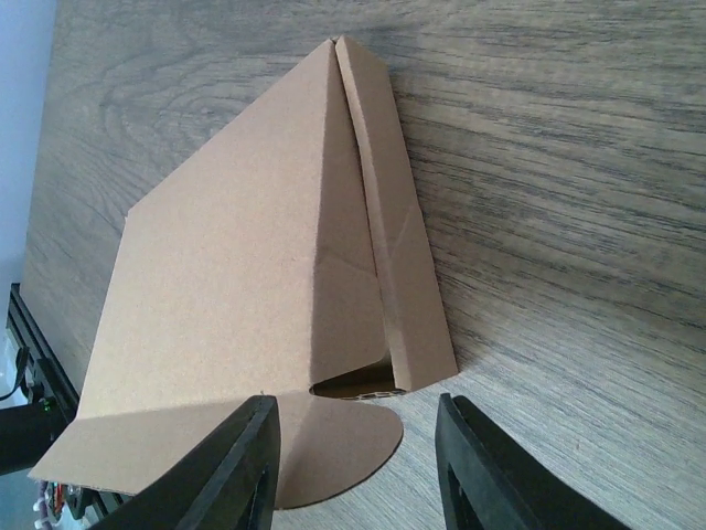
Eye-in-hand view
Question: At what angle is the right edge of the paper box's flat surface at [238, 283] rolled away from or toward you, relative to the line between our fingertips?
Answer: toward me by 43°

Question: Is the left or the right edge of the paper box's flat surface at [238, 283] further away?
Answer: the left edge

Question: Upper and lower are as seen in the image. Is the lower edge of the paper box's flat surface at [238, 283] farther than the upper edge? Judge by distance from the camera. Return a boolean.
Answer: false

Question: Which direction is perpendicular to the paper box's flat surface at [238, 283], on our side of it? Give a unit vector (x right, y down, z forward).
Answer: x=-0.69, y=-0.31, z=-0.66

